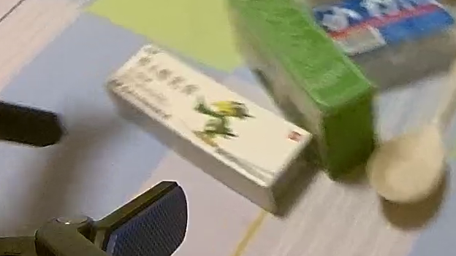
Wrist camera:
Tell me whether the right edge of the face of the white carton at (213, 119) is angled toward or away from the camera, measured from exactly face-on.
toward the camera
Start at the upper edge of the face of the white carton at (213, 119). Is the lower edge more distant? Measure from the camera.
no
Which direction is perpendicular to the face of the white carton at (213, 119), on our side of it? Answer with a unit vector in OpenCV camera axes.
[-0.22, -0.57, -0.79]
